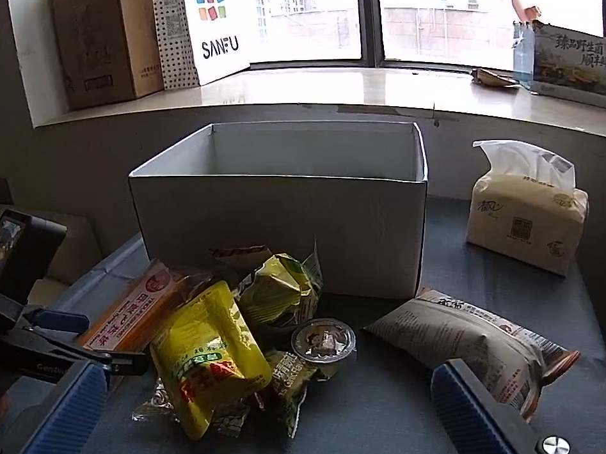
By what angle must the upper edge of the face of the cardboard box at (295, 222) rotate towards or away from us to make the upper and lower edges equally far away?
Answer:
Turn it 28 deg away from us.
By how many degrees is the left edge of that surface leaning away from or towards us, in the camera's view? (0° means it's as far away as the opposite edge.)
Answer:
15 deg away.
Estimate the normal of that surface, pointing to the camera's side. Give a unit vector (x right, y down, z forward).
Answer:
[-0.22, 0.47, -0.85]
